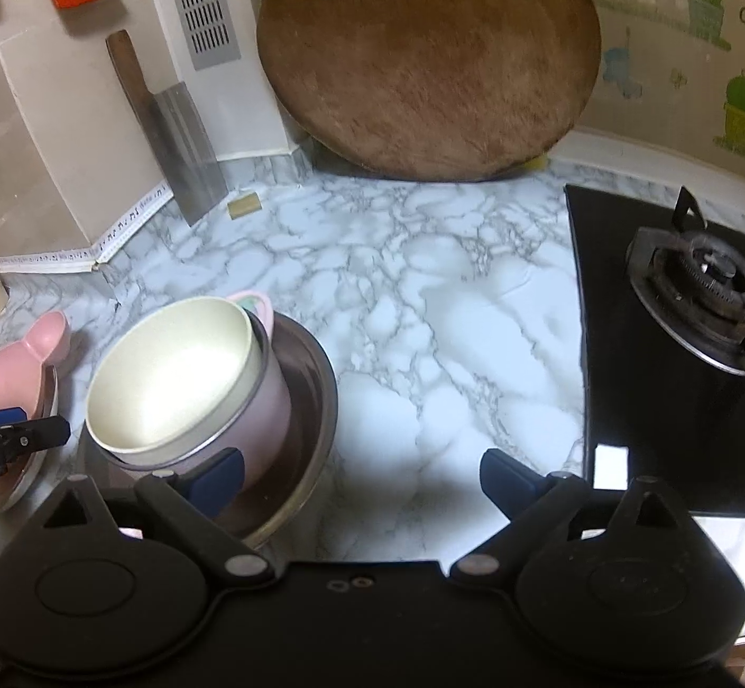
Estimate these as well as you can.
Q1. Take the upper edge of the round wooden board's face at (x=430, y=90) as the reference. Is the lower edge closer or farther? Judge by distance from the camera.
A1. farther

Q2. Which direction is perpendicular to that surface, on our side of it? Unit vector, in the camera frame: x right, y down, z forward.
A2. [-0.19, 0.79, -0.58]

